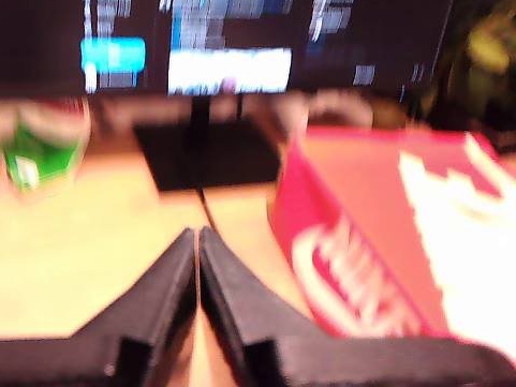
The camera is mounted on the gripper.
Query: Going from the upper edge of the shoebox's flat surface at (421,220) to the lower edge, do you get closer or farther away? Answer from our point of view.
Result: Closer
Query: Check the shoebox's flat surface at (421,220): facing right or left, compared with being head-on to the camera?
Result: Right
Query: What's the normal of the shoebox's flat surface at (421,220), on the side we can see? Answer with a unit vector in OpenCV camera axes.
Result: [0.21, -0.76, -0.61]
